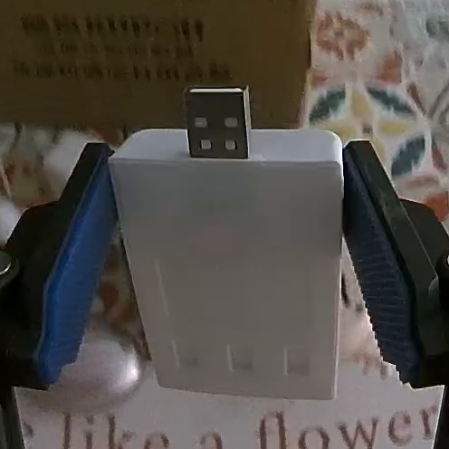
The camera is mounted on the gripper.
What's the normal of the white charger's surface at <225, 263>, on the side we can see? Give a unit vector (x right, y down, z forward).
[-0.17, 0.44, -0.88]
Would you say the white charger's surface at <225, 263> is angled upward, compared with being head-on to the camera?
No
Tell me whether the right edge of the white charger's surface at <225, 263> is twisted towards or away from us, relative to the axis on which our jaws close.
Towards
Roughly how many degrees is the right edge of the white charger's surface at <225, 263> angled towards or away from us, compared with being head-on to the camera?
Towards by 11 degrees
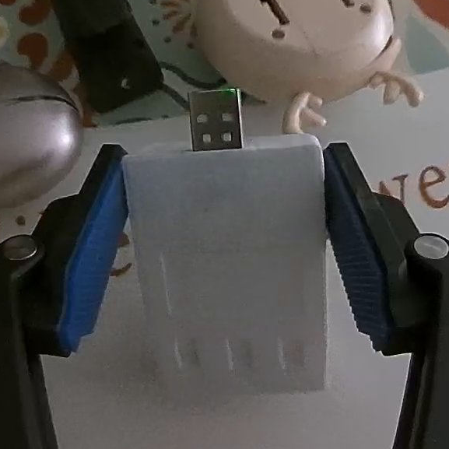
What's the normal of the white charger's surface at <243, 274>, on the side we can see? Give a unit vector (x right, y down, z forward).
[-0.08, 0.21, -0.97]
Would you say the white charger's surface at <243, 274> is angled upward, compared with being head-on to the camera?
No
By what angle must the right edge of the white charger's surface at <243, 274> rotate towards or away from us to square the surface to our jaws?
Turn it away from us by 5 degrees
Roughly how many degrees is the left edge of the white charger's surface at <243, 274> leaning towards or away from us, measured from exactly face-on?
Away by 3 degrees
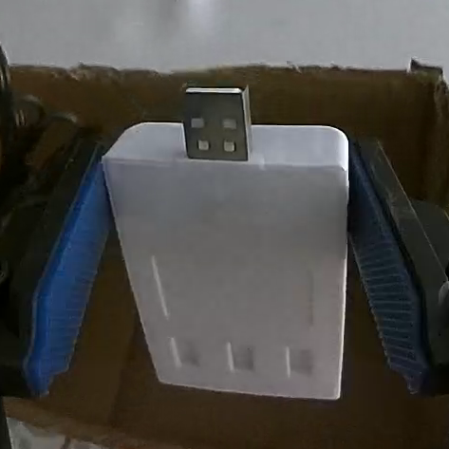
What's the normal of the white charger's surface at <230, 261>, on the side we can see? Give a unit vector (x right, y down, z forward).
[-0.19, 0.53, -0.82]
